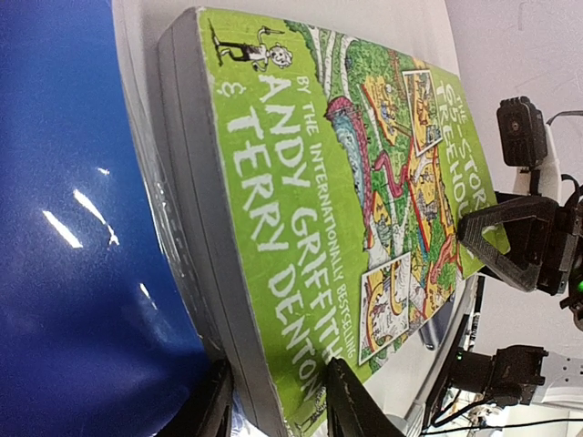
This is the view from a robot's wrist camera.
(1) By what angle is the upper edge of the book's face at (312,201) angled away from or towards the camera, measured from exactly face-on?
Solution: 0 degrees.
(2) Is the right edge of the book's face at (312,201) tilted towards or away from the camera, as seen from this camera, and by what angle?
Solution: Away by 48 degrees.
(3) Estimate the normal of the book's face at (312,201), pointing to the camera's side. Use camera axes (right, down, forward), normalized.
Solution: x=0.69, y=0.04, z=-0.72
